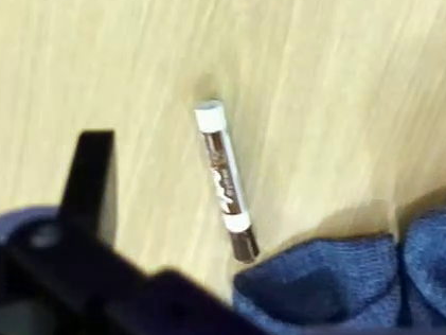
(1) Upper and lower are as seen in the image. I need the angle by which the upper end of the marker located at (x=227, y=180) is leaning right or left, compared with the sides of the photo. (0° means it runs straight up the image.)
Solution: 15 degrees left
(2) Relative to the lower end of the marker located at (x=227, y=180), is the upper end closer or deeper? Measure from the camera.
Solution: closer
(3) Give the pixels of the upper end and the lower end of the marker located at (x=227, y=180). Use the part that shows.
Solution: (x=206, y=101) and (x=248, y=262)
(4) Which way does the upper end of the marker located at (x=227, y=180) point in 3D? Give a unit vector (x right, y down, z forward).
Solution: (-0.23, -0.87, -0.43)
